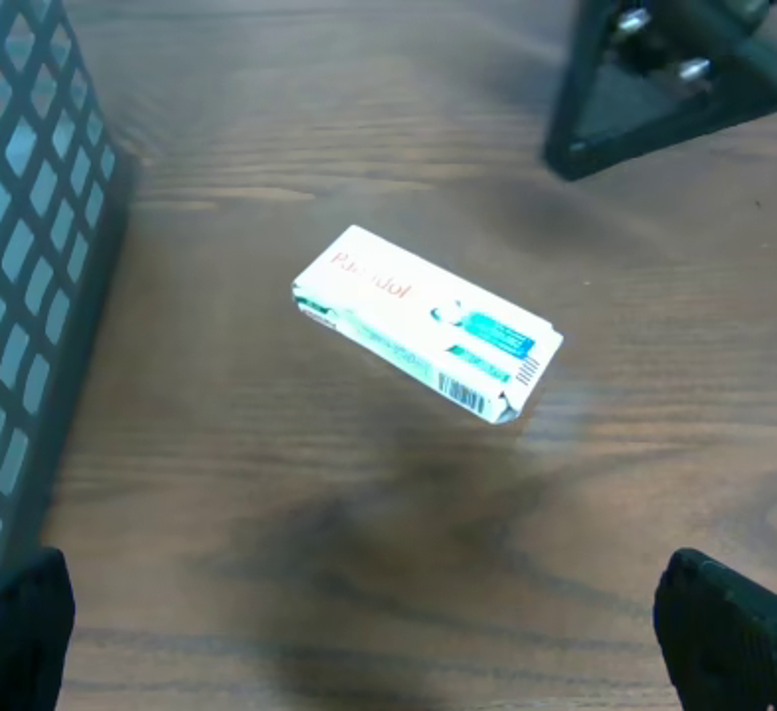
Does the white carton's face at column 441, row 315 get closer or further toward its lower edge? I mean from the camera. closer
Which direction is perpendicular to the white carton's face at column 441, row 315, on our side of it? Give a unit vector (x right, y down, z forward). (-0.10, -0.50, -0.86)
